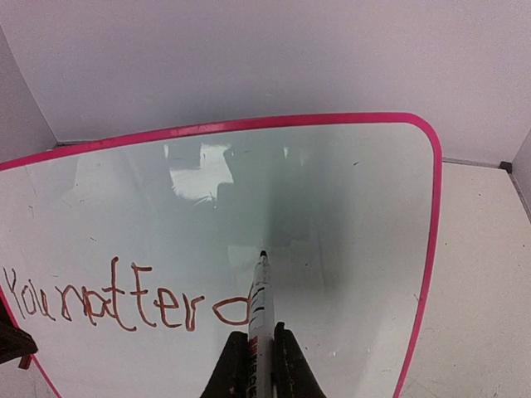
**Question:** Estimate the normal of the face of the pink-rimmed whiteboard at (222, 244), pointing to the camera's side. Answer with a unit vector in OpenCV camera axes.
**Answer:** x=0.01, y=0.24, z=-0.97

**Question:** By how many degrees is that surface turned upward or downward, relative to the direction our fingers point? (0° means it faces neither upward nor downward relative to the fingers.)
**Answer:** upward by 12°

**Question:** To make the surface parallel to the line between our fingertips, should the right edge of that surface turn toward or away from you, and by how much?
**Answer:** turn it away from me by 1°

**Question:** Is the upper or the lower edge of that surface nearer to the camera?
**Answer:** the upper edge

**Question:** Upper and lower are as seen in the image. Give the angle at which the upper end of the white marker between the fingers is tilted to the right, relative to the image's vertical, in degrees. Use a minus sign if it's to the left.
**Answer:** 1

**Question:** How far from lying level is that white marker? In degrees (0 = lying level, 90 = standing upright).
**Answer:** 40°

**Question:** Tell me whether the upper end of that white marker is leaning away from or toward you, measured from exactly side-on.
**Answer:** away from me

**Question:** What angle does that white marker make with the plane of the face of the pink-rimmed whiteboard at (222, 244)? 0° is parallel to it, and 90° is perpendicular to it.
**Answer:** 85°

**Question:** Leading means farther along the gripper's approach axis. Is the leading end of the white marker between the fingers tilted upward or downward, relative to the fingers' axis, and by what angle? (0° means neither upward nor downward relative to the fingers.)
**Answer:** downward by 17°

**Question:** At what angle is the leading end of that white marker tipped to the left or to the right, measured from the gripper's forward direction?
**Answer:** to the right by 1°

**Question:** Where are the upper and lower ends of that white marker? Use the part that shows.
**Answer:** (262, 251) and (260, 397)

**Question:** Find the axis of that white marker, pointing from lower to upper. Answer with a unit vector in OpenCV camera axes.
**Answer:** x=-0.01, y=-0.15, z=0.99

